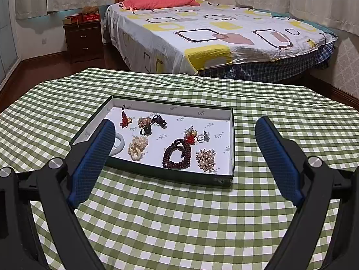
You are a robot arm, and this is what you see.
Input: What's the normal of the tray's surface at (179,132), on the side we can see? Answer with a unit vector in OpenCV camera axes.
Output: (-0.01, -0.74, -0.68)
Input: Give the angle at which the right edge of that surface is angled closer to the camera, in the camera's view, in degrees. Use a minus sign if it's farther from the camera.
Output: 1
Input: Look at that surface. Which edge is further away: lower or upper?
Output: The upper edge
